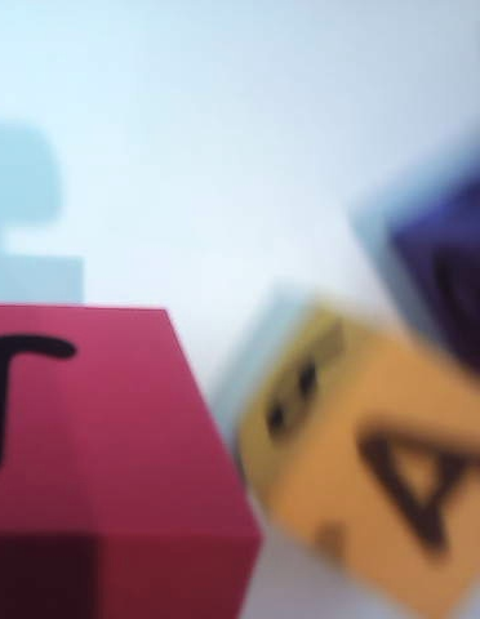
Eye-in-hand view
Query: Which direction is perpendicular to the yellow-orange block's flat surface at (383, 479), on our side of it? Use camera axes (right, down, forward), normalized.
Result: x=0.21, y=0.16, z=-0.96
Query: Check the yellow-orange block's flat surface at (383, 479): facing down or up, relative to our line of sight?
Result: down
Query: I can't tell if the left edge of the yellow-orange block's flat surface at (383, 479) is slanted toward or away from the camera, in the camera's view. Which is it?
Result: toward
